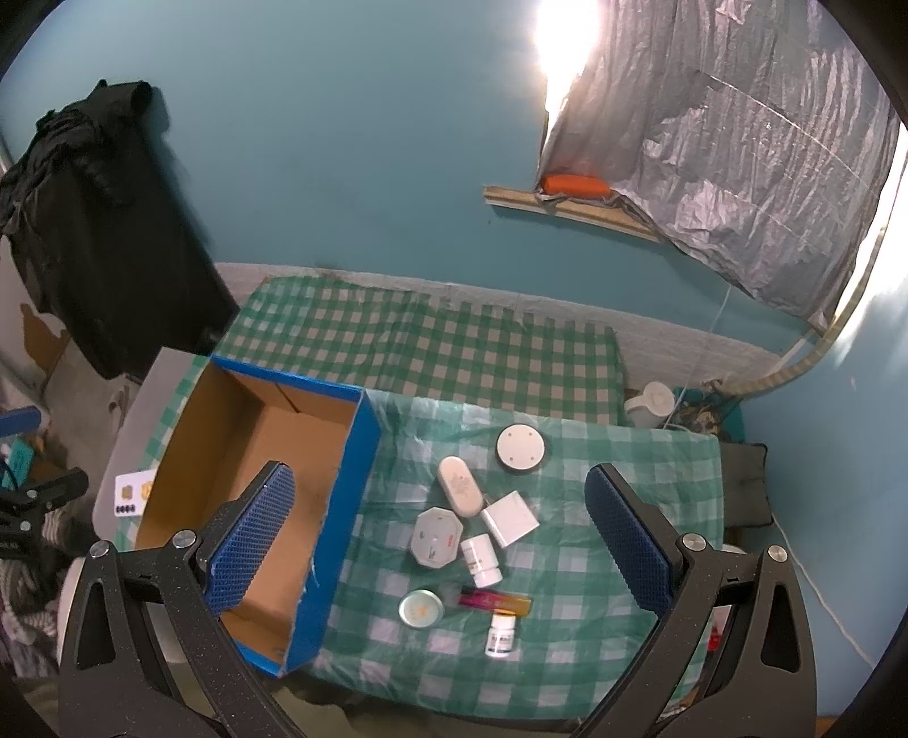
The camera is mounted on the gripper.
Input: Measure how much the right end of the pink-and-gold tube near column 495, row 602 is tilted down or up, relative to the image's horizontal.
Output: 10 degrees down
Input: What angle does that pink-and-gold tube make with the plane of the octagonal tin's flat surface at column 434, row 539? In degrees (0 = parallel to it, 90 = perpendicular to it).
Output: 1 degree
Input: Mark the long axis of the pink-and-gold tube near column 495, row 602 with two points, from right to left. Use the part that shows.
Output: column 530, row 607 and column 460, row 595
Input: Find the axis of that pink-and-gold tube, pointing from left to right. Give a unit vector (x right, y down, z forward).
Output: x=0.97, y=0.22, z=-0.10
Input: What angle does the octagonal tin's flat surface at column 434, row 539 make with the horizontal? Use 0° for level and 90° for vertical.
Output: 1 degree
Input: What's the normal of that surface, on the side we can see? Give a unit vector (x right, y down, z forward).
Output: x=0.01, y=-0.54, z=-0.84
